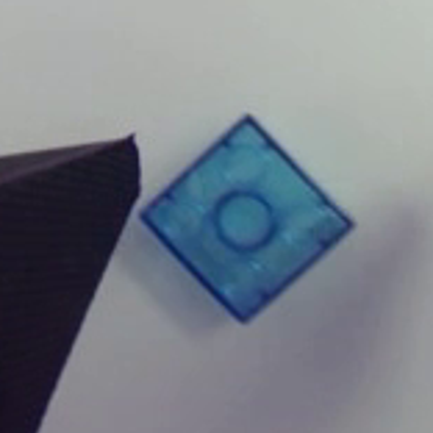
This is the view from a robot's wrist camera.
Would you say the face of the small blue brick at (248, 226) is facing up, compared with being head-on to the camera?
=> Nope
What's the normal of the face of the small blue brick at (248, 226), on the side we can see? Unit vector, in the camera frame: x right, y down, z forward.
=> (-0.12, 0.13, -0.98)
